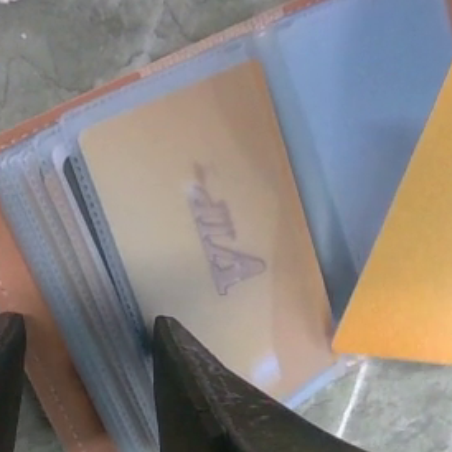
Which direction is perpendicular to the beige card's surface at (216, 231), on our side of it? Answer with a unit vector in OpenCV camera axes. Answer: x=0.54, y=0.11, z=-0.83
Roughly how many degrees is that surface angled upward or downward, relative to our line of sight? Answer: Down by 8°
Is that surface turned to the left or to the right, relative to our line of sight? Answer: Right
